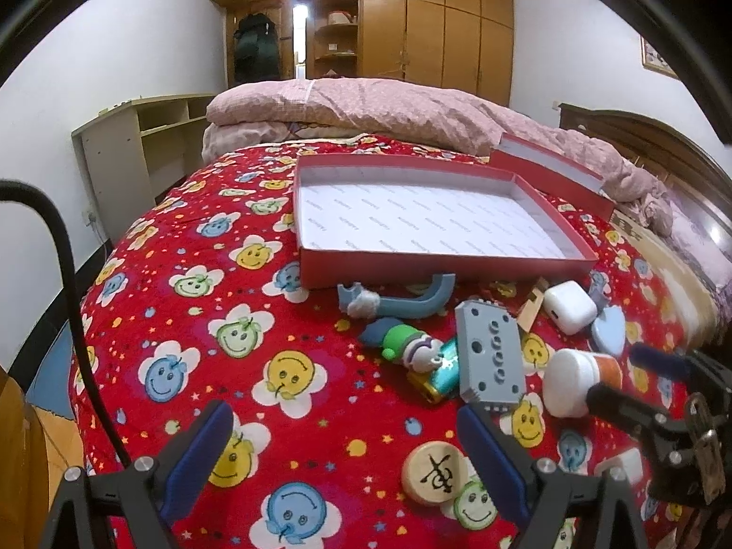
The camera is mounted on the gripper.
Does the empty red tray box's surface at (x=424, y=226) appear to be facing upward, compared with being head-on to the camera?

Yes.

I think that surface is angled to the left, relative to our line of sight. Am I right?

No.

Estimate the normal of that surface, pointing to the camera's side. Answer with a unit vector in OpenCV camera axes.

x=0.10, y=-0.73, z=-0.68

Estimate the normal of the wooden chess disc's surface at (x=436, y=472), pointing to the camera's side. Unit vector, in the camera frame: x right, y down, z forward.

x=0.11, y=-0.72, z=-0.69

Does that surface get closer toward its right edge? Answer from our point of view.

No.

